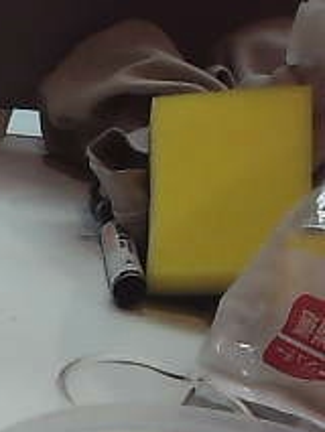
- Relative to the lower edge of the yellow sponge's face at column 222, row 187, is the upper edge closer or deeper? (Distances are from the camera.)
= deeper
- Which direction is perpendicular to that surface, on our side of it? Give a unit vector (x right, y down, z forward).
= [-0.02, -0.44, -0.90]
